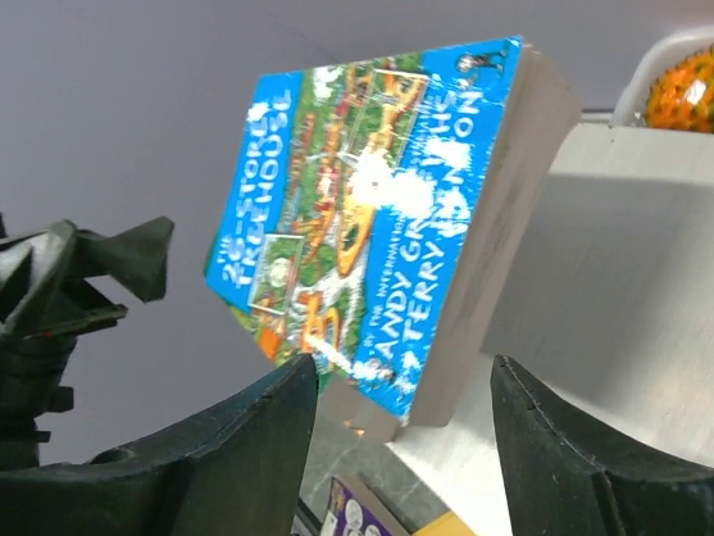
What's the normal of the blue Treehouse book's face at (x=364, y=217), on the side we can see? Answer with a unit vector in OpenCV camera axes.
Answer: [-0.78, -0.19, -0.60]
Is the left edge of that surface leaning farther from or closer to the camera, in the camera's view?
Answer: Farther.
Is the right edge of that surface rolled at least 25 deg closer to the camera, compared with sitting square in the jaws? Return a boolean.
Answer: True
